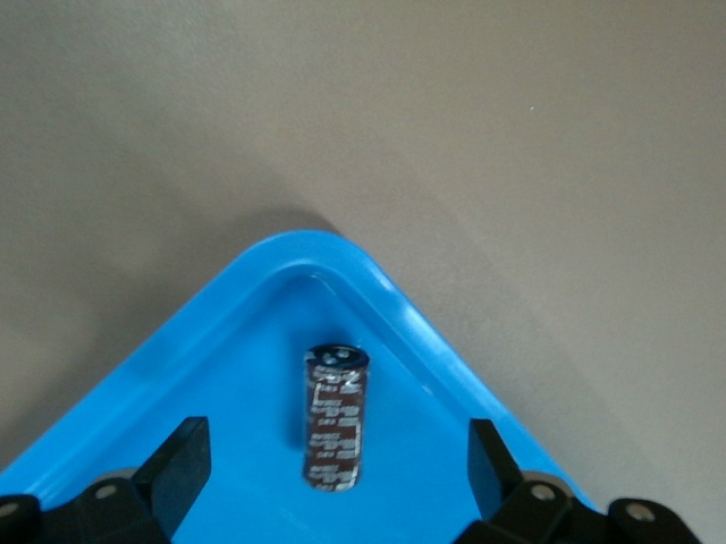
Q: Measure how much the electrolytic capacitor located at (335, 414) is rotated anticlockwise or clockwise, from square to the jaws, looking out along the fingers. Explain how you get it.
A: Ends: lower (333, 490); upper (336, 344)
Axis, upper to lower (right, down, forward): [-0.03, 0.99, 0.16]
Fingers: [0.01, -0.08, 1.00]
Result: 3° clockwise.
